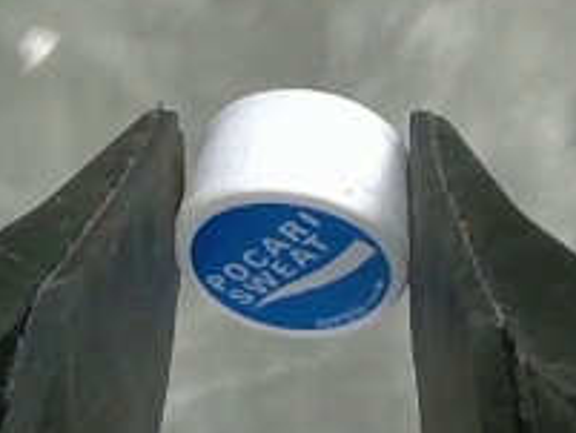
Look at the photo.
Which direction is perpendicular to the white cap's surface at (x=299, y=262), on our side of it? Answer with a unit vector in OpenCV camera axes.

(-0.12, 0.80, -0.59)

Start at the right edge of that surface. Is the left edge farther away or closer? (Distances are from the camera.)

farther away

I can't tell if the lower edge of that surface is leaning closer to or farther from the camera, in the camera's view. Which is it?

farther from the camera

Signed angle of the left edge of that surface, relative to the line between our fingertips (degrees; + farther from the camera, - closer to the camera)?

5

